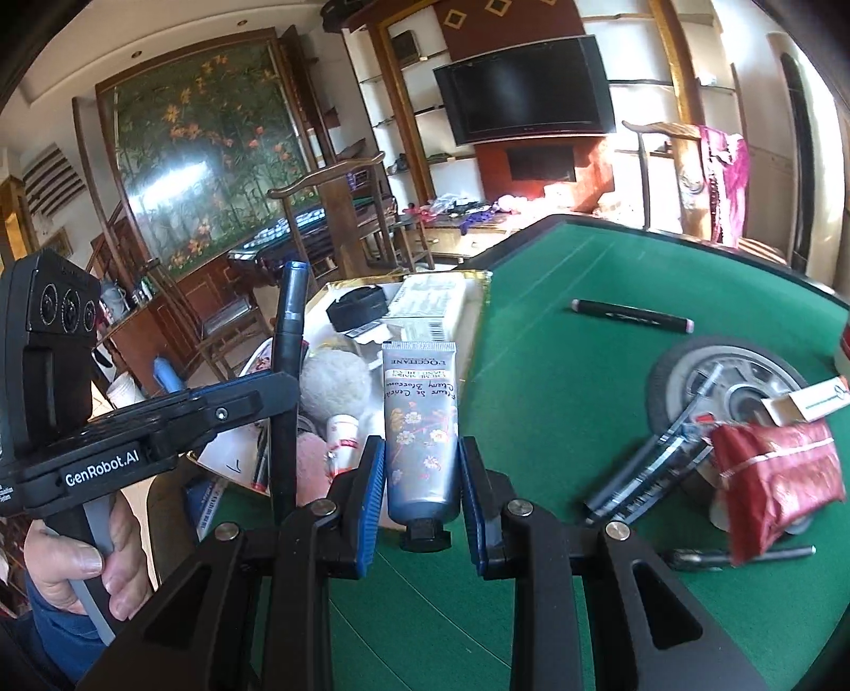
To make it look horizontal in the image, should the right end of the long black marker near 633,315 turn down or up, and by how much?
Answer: turn it up by 10°
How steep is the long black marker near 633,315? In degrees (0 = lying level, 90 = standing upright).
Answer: 1°
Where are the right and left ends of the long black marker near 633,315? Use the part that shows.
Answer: 693,327 and 571,304
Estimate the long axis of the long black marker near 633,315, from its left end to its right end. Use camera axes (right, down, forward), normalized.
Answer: [0.79, 0.16, -0.59]
